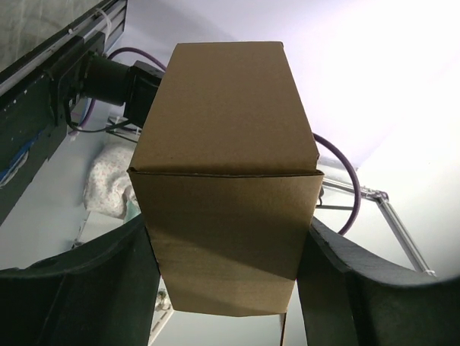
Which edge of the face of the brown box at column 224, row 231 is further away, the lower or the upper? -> Lower.
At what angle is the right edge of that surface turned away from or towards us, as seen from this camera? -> Towards by 3 degrees.
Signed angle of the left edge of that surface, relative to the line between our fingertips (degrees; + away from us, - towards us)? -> -1
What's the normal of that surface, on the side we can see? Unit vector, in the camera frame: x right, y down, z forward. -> x=-0.02, y=0.66, z=-0.75
